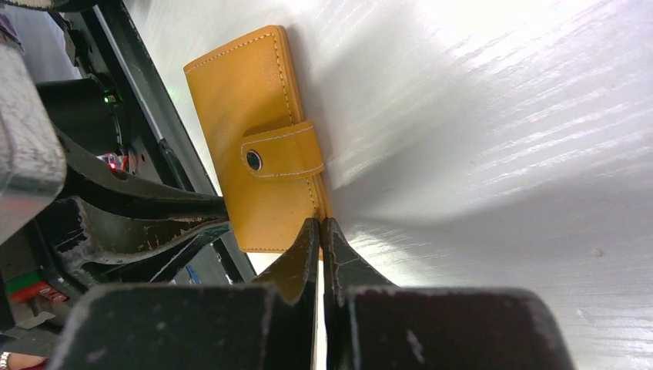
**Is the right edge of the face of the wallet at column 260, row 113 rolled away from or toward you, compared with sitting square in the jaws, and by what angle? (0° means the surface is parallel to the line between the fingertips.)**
toward by 34°

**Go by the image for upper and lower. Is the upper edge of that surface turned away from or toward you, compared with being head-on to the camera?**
toward

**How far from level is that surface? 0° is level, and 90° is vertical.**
8°

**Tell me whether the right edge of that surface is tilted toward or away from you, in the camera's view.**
toward

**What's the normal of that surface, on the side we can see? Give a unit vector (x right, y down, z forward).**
(-0.55, 0.30, -0.78)

